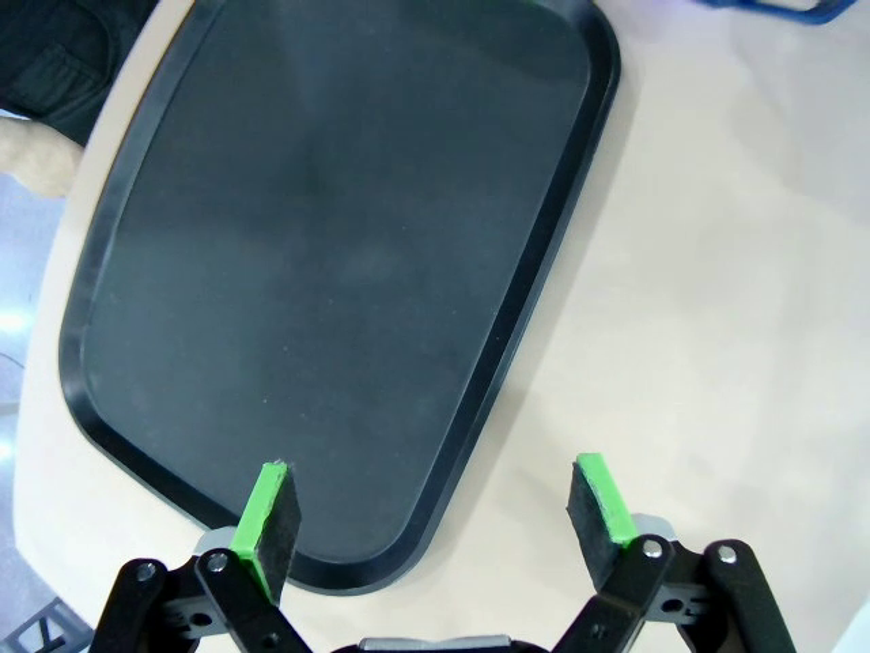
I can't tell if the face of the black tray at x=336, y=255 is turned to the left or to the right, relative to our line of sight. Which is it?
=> To the left.
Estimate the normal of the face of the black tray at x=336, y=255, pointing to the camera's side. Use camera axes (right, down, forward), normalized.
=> (-0.17, -0.02, -0.98)
